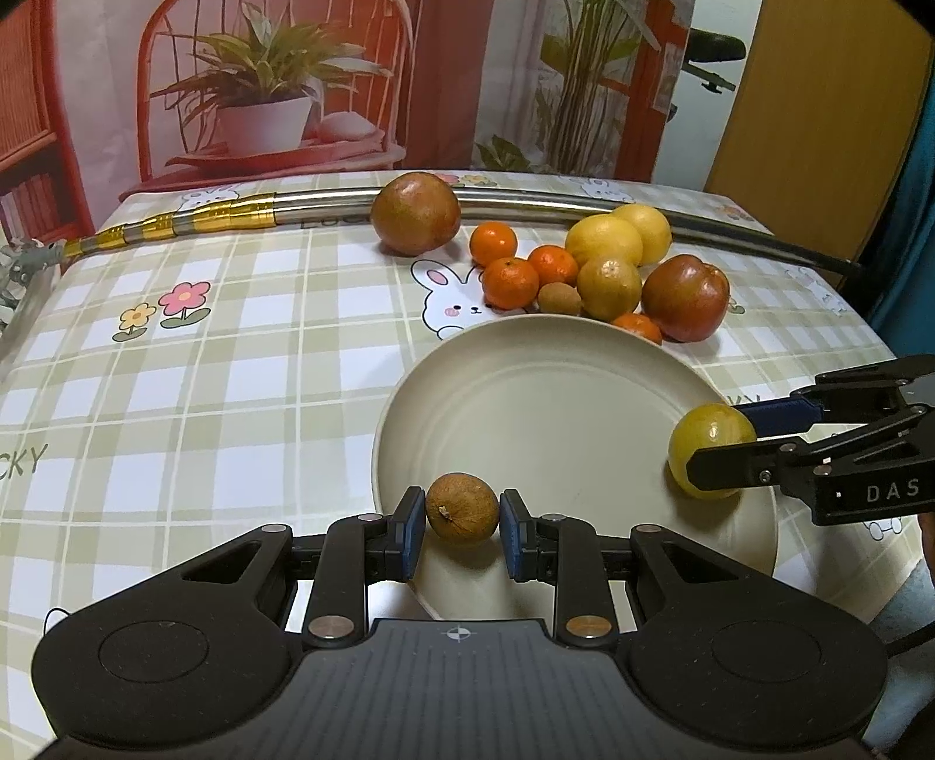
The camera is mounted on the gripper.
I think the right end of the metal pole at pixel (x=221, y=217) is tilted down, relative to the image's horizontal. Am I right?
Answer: No
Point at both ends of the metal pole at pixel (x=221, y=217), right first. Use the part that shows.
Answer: (x=386, y=203) and (x=63, y=253)
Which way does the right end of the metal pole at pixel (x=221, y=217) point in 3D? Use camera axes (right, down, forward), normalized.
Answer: (0.98, -0.05, 0.19)
